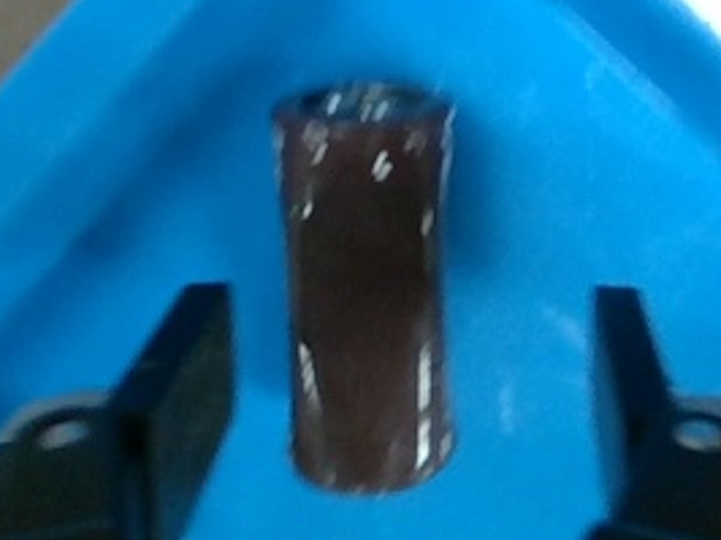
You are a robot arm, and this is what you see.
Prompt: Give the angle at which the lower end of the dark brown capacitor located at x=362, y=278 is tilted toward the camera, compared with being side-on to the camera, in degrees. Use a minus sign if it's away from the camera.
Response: -26

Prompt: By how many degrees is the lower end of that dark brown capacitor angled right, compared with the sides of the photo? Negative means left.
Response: 2

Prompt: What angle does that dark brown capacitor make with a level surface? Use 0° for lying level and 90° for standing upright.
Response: 3°

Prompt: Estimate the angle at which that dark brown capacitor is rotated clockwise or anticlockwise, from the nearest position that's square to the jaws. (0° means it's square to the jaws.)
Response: 0°

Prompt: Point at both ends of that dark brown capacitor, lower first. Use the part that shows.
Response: x=370, y=494 and x=356, y=80

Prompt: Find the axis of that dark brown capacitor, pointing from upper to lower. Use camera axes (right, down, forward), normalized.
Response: x=0.04, y=0.91, z=0.42

